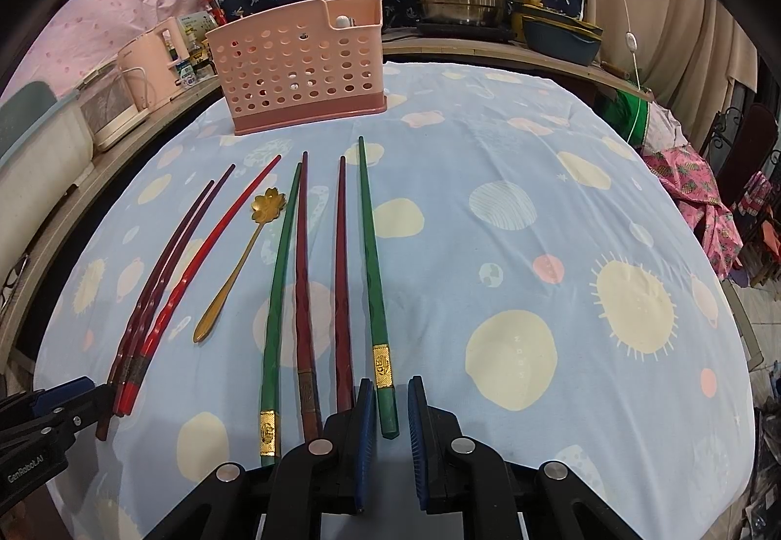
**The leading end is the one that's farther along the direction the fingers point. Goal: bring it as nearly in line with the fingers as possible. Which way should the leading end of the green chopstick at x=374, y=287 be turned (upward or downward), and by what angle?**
Turn it down by 44 degrees.

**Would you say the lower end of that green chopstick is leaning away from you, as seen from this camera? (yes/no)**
No.

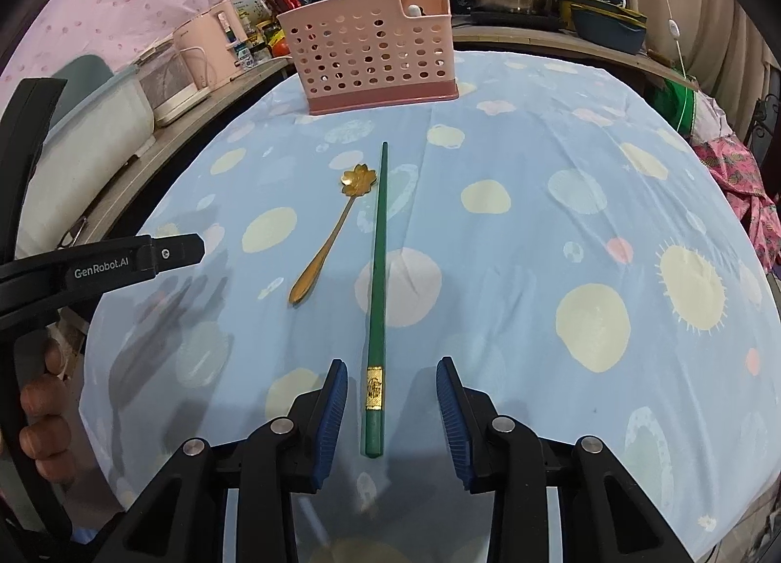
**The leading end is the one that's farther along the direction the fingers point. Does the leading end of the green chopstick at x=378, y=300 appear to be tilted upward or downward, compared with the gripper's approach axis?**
Up.

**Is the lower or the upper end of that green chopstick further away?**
Upper.

